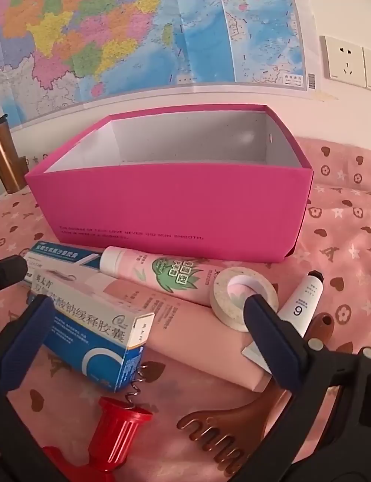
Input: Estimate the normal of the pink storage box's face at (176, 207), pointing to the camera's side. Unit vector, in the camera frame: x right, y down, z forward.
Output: [-0.19, 0.70, -0.69]
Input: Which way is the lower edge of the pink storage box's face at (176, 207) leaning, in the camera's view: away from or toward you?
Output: away from me
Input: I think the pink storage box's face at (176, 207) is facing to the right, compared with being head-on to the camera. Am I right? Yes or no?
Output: no
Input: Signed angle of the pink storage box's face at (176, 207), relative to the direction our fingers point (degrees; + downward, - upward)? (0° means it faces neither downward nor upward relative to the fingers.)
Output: 30
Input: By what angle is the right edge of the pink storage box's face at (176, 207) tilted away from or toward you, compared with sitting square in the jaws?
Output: toward me by 18°
